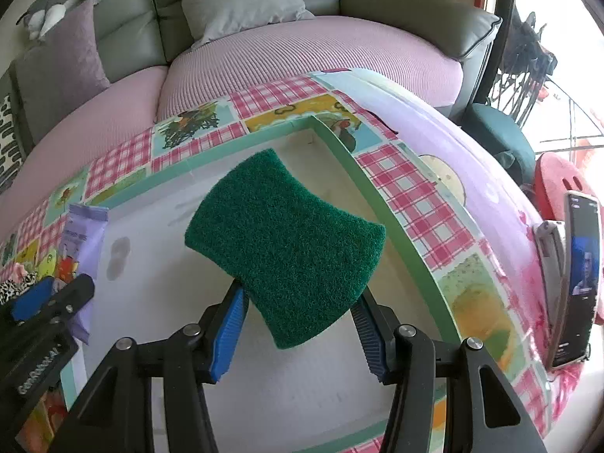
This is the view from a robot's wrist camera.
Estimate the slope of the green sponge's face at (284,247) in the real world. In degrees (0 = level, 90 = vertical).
12°
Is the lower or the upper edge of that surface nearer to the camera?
lower
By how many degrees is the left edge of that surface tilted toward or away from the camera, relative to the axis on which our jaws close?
away by 12°
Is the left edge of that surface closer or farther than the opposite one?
farther
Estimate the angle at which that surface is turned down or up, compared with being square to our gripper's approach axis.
up by 35°
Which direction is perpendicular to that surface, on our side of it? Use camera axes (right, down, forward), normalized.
(-0.18, -0.32, -0.93)
